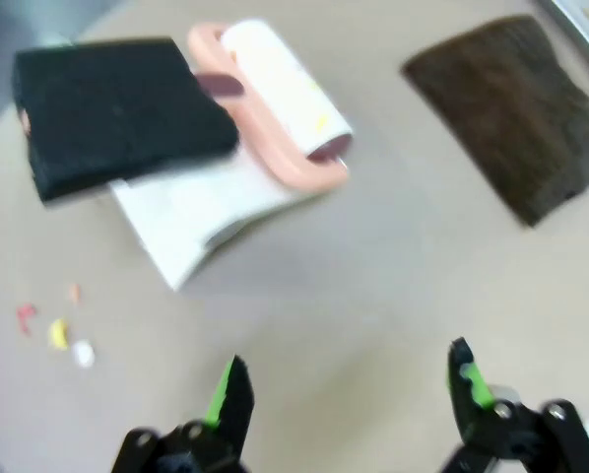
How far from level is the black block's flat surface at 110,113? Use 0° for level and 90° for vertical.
40 degrees.
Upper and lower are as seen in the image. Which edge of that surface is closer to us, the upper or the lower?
The lower edge.
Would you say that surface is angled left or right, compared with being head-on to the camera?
Right.
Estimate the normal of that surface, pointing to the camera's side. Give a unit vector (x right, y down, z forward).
x=0.51, y=-0.44, z=-0.74
